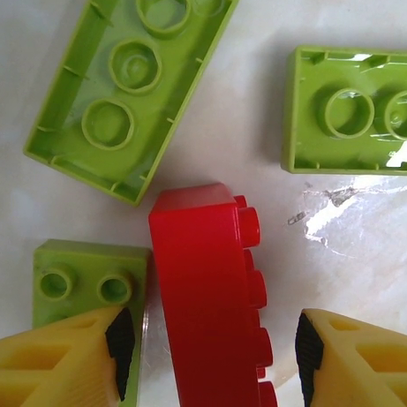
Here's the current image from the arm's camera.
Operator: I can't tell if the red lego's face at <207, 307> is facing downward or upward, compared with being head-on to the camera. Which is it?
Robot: down
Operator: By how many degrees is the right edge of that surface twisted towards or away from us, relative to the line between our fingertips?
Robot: away by 2 deg
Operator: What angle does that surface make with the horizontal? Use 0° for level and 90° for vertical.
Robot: 2 deg
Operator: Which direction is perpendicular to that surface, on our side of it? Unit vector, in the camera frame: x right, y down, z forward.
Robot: x=0.01, y=0.19, z=-0.98
